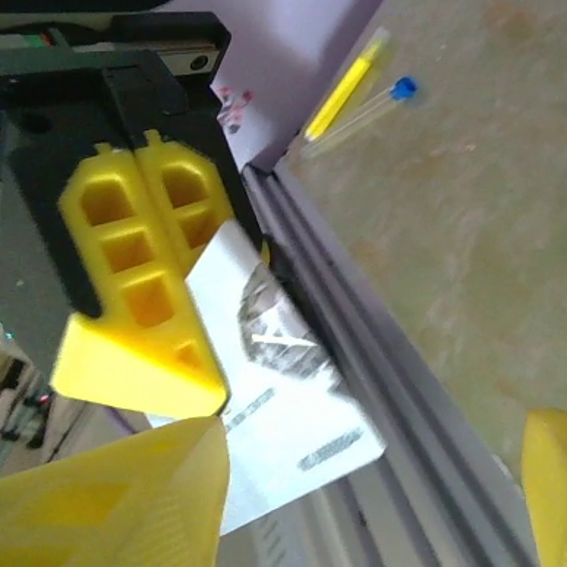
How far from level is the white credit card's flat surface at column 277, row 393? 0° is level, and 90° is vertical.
44 degrees.
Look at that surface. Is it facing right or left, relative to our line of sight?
Left.
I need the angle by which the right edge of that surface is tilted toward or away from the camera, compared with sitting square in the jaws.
37 degrees toward.
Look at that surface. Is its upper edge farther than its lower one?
Nope.
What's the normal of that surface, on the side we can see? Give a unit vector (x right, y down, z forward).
x=-0.70, y=0.33, z=-0.63
